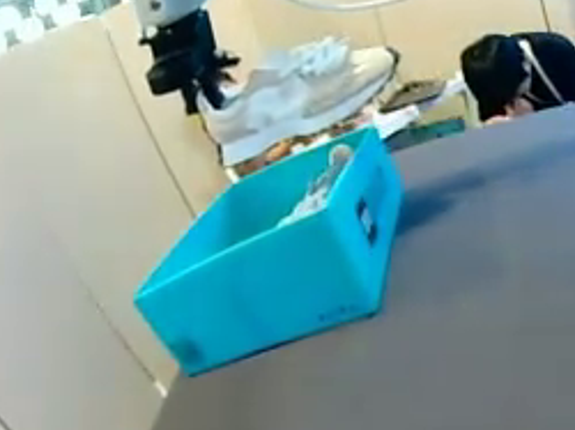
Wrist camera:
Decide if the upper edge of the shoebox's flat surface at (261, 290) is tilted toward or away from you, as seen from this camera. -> Toward me
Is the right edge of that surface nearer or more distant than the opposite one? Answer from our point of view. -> Nearer
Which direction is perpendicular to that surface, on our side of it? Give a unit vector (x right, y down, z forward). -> (-0.25, 0.43, -0.87)
